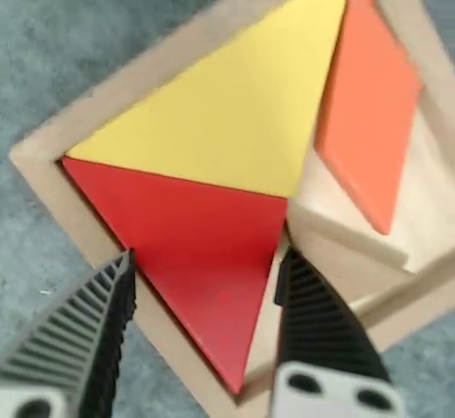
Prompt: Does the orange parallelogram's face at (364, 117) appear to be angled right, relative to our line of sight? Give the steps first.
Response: Normal (right, down, forward): [0.17, 0.19, -0.97]
Result: Yes

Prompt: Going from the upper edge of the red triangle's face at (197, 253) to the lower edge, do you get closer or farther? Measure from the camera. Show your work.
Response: Normal (right, down, forward): [0.17, 0.20, -0.96]
Result: Farther

